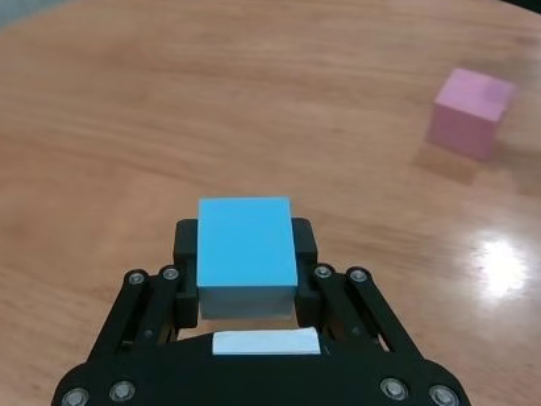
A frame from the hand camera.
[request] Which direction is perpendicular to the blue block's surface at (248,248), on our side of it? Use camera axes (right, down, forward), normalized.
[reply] [0.02, -0.66, -0.75]
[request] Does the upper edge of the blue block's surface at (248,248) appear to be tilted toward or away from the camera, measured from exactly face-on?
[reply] Away.
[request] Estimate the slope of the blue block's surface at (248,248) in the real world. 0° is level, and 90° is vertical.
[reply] 8°.
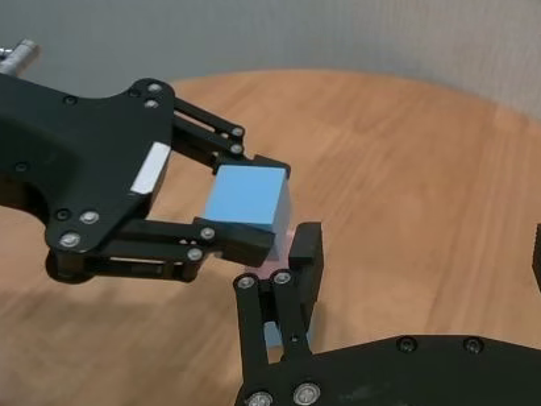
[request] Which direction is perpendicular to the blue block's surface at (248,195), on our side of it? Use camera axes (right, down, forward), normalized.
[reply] [-0.13, -0.57, -0.81]
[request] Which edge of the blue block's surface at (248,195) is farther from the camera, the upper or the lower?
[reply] Upper.
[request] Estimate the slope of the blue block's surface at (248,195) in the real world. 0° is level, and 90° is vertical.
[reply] 12°.
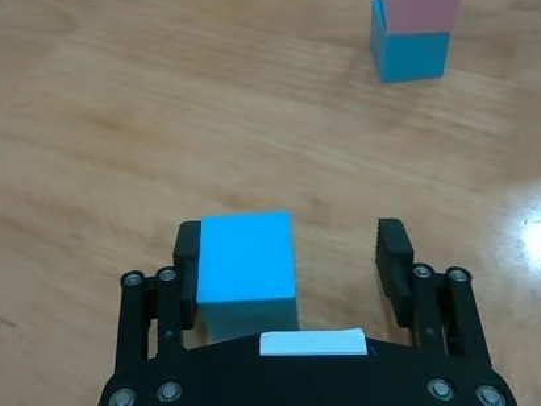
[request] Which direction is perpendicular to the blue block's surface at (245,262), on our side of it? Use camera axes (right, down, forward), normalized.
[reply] [-0.08, -0.58, -0.81]
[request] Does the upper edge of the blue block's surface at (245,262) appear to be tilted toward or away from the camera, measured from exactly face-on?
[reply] Away.
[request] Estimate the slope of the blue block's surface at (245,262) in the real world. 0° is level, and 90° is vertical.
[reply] 2°.
